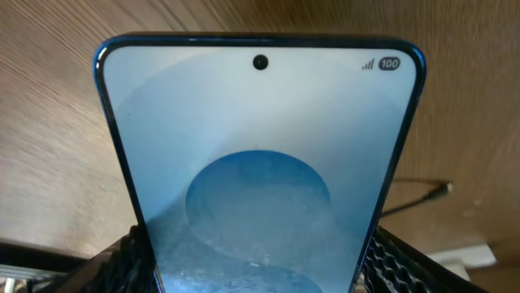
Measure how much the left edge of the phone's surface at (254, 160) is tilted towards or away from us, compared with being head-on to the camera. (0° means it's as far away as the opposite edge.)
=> 1 deg away from us.
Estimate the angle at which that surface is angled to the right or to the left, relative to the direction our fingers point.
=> 0 deg.
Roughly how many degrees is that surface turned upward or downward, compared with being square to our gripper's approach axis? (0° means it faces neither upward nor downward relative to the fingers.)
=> 1 deg downward.
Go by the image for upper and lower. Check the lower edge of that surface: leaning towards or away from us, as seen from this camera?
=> Away from us.
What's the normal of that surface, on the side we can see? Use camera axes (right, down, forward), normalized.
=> [0.00, 0.46, -0.89]
